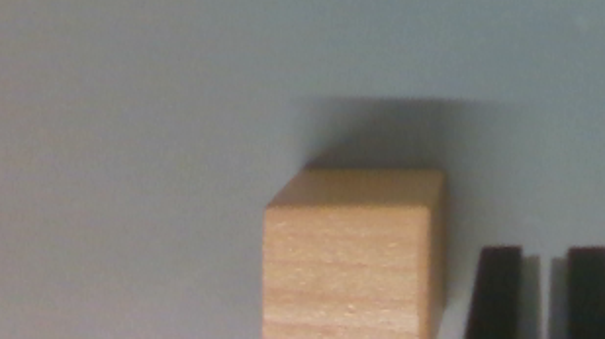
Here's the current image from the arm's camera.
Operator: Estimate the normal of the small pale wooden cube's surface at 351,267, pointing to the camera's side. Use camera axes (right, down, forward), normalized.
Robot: (-0.21, 0.21, -0.95)
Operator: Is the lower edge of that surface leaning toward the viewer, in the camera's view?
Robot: no
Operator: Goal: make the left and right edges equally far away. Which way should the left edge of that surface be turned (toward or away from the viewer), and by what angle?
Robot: turn it 10 degrees toward the viewer
